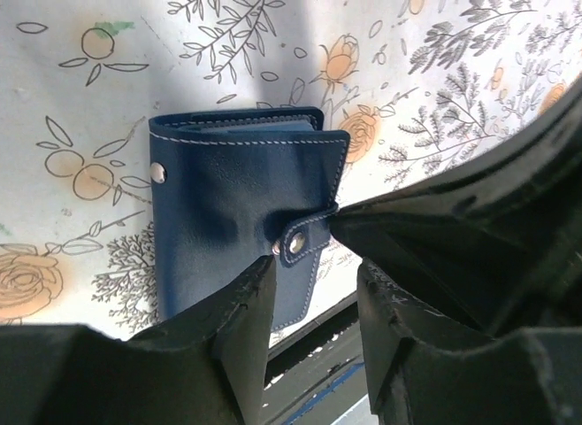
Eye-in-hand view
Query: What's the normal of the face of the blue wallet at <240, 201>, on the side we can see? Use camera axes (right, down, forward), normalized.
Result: x=0.52, y=0.46, z=-0.72
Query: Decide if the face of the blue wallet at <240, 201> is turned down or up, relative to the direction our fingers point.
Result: Up
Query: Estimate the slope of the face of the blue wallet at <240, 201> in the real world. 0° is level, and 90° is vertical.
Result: 2°
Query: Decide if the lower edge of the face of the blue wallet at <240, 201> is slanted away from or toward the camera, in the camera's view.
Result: Away from the camera
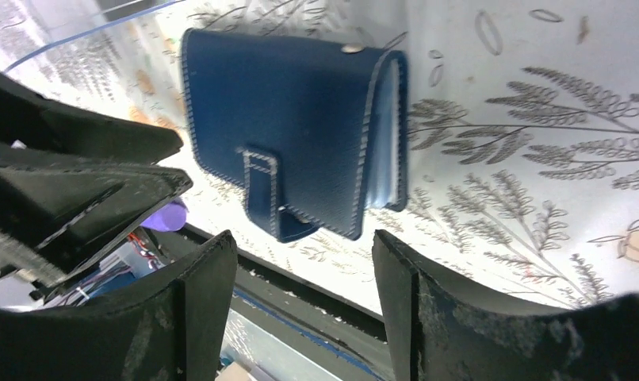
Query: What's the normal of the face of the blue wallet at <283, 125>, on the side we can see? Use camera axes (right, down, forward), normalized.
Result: x=-0.56, y=0.40, z=-0.72
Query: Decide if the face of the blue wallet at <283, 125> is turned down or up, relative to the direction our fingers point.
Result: Up
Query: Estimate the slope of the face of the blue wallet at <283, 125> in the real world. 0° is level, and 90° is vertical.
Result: 12°
